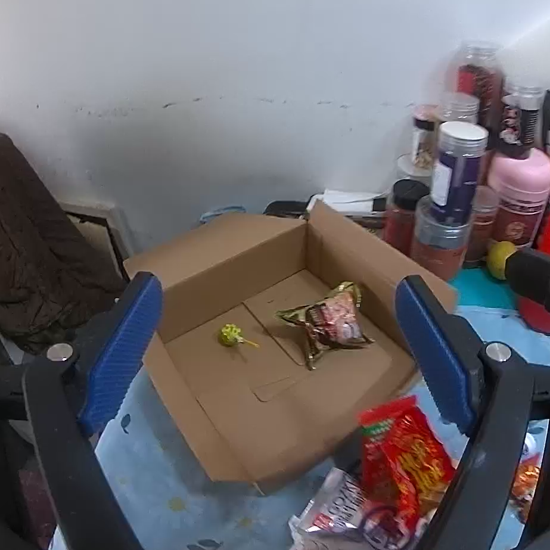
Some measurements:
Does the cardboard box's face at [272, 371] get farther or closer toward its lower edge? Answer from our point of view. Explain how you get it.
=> Normal (right, down, forward): [-0.06, -0.69, -0.72]
Result: Closer
